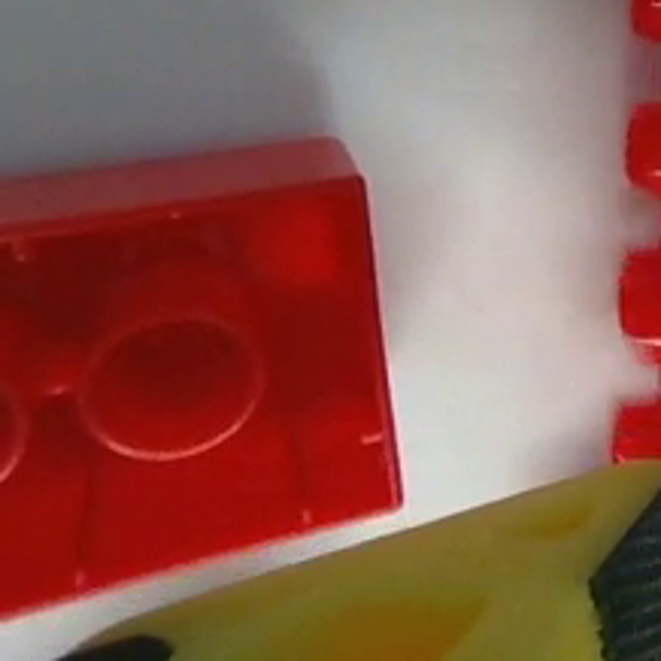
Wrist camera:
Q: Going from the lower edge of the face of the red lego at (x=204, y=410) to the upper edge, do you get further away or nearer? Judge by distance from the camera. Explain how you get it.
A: Normal (right, down, forward): x=0.11, y=0.36, z=-0.93
Result: nearer
